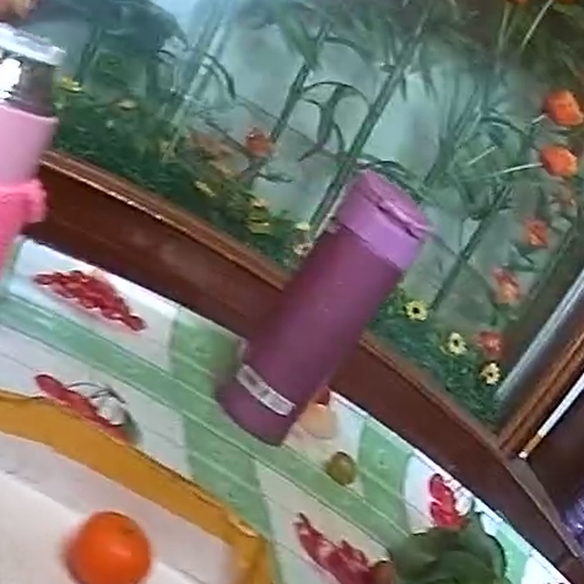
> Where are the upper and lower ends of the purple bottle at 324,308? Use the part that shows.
397,187 and 244,428
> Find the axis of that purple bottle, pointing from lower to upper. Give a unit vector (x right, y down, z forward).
x=0.55, y=-0.82, z=-0.16
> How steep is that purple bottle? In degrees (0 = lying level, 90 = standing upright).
88 degrees.
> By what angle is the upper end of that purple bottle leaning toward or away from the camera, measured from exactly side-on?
9 degrees toward.
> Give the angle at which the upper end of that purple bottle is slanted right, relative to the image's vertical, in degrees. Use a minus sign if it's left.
32
